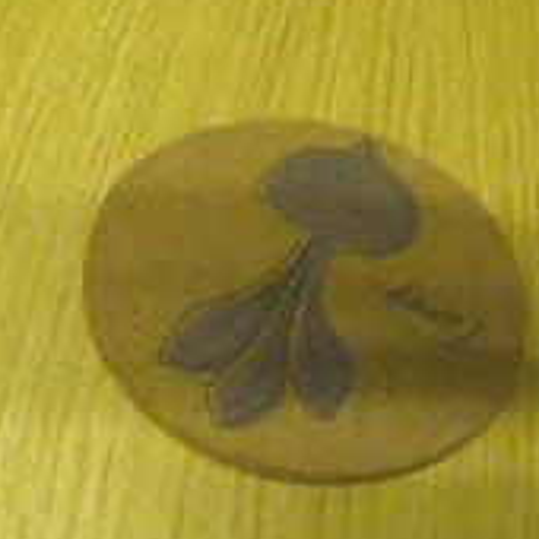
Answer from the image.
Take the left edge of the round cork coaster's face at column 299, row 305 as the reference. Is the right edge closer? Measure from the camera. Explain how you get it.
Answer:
Normal (right, down, forward): (0.17, -0.57, -0.80)
Result: No.
